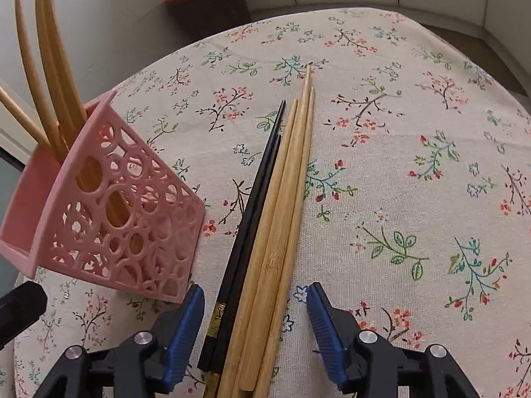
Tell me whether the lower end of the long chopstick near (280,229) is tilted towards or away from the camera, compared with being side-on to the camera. towards
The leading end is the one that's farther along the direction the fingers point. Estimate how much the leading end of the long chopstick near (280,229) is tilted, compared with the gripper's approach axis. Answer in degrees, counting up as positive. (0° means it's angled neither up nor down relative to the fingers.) 56
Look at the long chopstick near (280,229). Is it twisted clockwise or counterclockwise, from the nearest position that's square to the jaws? clockwise
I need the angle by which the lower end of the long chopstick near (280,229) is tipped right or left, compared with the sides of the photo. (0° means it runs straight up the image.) 11° left
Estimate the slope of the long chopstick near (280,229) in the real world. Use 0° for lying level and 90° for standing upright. 1°
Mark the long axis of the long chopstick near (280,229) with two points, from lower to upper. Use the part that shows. (243,390) and (309,66)
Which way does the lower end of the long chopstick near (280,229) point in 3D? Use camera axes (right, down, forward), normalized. x=-0.20, y=0.87, z=-0.44
